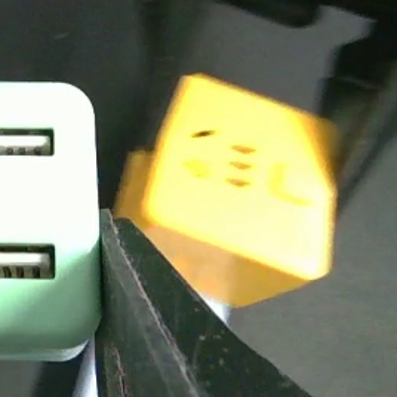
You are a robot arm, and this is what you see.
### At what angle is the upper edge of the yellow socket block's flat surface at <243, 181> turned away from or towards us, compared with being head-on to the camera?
away by 22 deg

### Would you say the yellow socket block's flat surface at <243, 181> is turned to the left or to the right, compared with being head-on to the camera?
right

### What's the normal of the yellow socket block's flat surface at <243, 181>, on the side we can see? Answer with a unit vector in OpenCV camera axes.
x=0.35, y=-0.32, z=-0.88

